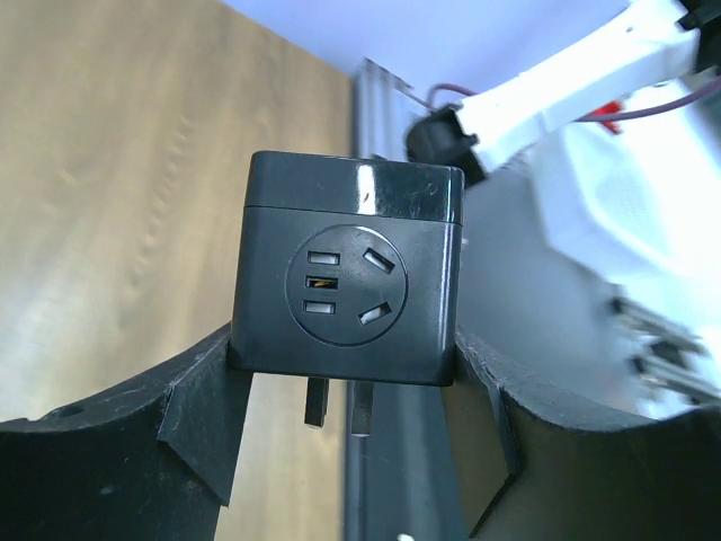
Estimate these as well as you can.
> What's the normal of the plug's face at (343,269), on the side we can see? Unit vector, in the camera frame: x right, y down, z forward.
[0.01, -0.11, -0.99]
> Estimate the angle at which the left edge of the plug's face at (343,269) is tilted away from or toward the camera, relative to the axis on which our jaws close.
toward by 1°
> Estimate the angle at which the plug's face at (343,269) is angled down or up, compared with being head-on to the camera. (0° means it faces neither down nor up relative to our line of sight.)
up by 6°
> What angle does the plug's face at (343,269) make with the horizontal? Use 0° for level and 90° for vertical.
42°
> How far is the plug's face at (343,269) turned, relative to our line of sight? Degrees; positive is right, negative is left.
-2
